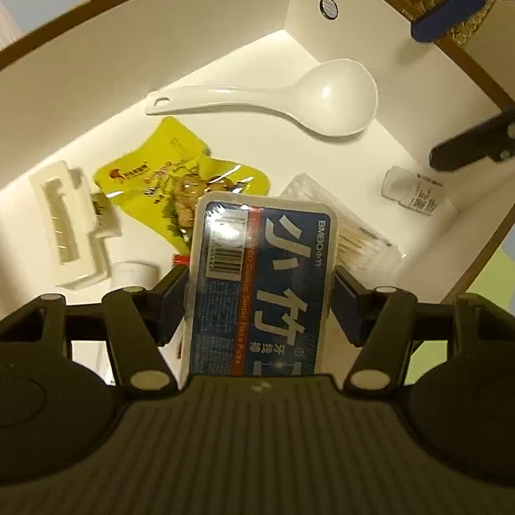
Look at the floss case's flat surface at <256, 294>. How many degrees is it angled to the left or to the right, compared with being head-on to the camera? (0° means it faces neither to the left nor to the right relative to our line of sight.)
1 degree right
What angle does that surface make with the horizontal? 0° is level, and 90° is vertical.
10 degrees
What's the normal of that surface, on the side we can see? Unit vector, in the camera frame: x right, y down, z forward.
x=0.02, y=-0.08, z=-1.00
